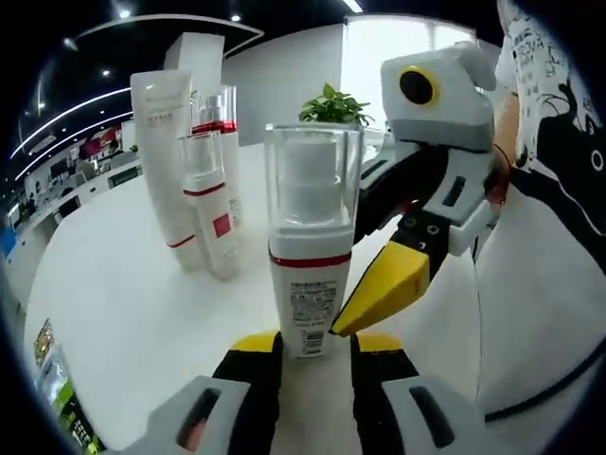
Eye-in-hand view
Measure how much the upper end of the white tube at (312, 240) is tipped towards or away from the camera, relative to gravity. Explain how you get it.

Ends: upper (321, 123); lower (302, 356)
Axis, lower to upper (right, down, forward): [0.05, -0.90, -0.42]
Up: [0.01, -0.87, -0.50]
Result: 5 degrees away

